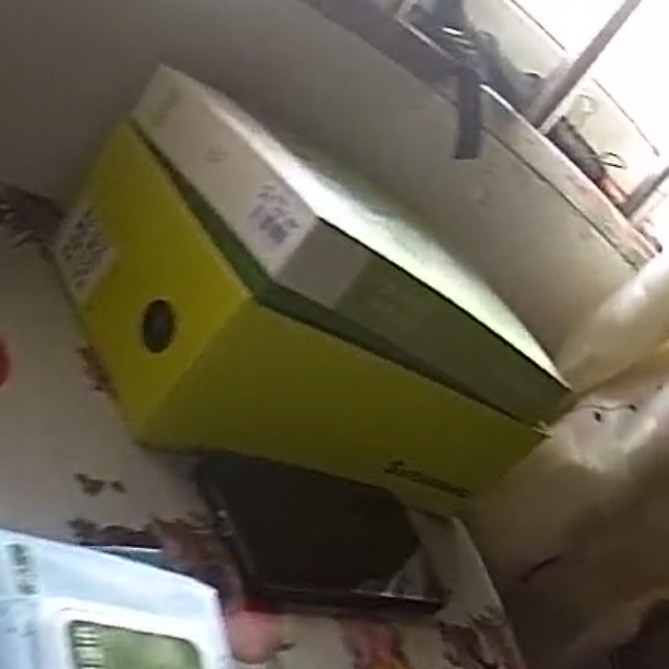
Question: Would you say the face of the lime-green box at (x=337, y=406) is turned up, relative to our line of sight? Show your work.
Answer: Normal (right, down, forward): [0.41, 0.70, -0.58]
Result: no

